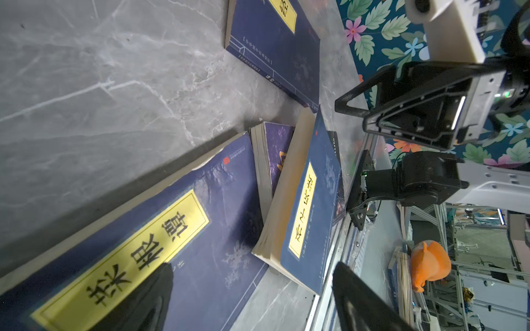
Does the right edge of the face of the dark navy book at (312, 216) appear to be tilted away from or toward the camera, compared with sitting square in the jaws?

away

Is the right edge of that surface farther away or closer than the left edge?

farther away

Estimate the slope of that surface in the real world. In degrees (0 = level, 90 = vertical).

8°

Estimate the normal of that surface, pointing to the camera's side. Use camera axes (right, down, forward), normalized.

[0.80, -0.06, -0.60]

